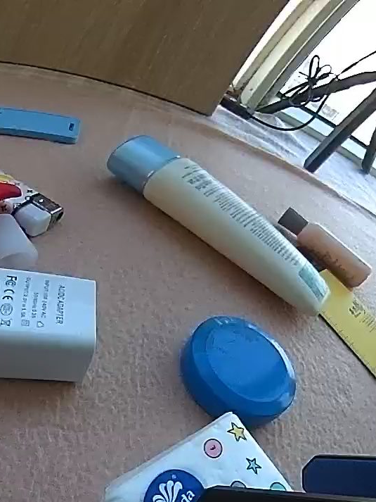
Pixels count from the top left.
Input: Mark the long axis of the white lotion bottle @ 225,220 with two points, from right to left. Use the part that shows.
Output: 324,307 and 119,143
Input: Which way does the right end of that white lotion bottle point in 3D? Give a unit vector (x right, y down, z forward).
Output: x=0.75, y=0.64, z=-0.18
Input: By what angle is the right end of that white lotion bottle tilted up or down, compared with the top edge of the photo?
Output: down by 39°
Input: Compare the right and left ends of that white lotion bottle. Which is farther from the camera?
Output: left
